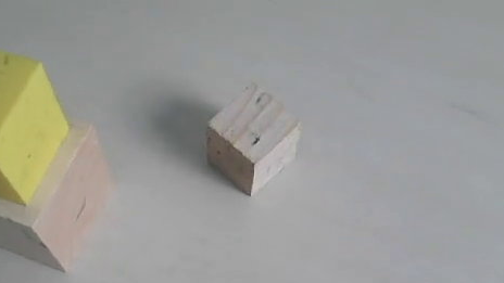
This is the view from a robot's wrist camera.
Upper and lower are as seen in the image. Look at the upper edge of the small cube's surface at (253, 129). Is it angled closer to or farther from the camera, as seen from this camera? farther
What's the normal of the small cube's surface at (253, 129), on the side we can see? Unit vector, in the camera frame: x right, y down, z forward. (0.04, -0.55, -0.83)
